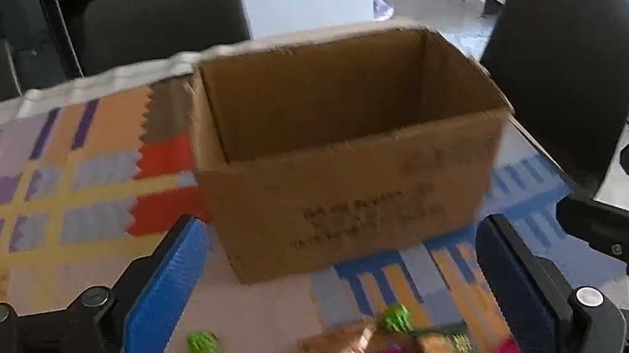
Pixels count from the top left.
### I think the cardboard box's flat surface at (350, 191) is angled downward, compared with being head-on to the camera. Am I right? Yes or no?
yes

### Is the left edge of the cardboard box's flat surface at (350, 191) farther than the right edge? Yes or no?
no

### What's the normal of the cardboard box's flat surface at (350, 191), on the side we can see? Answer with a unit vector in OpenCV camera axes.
(0.20, 0.71, -0.67)

